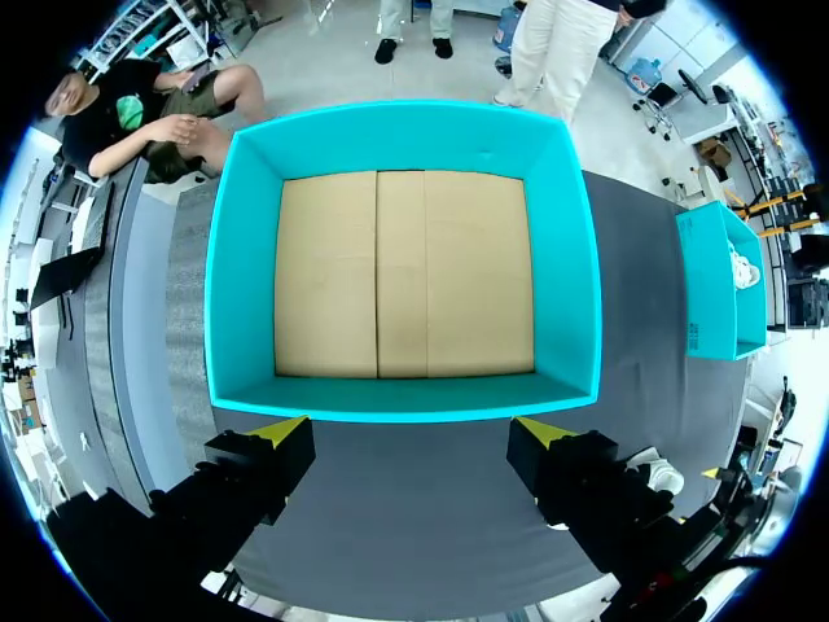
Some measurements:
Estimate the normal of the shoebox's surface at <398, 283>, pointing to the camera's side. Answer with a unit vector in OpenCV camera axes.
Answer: (0.02, -0.03, -1.00)
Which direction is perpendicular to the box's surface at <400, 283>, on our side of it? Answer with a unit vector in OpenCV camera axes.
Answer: (0.02, -0.03, -1.00)
